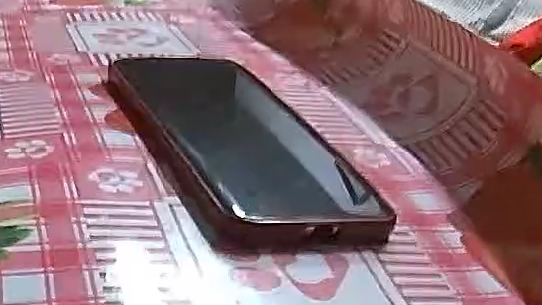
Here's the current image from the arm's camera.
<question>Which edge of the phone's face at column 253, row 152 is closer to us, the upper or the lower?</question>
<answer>the lower edge</answer>
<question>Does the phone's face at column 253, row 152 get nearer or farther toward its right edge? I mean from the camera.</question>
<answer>farther</answer>
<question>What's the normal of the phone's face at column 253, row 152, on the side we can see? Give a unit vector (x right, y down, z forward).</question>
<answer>x=0.22, y=-0.88, z=-0.43</answer>
